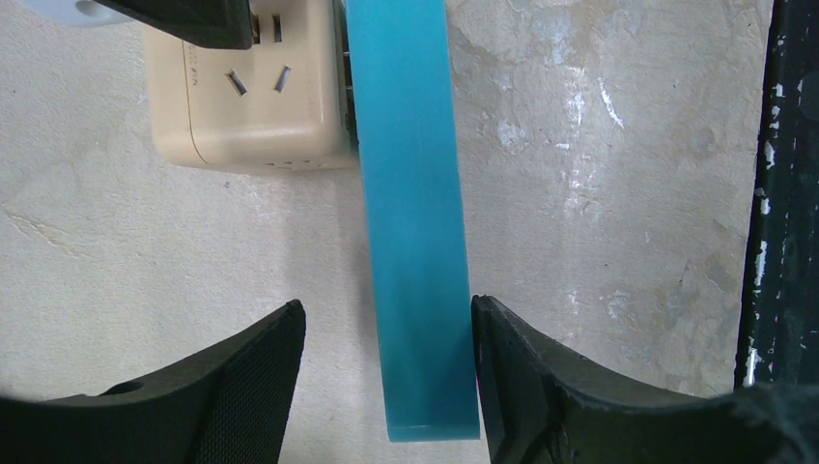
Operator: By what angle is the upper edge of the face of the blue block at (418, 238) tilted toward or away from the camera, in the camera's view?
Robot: toward the camera by 5 degrees
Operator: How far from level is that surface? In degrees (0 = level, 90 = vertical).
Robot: 4 degrees
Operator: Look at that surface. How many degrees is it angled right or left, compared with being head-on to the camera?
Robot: right by 3 degrees
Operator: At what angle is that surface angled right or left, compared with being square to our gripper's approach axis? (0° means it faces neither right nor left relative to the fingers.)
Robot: right by 2 degrees
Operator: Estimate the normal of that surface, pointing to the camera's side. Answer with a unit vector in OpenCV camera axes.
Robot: (0.02, 0.07, -1.00)
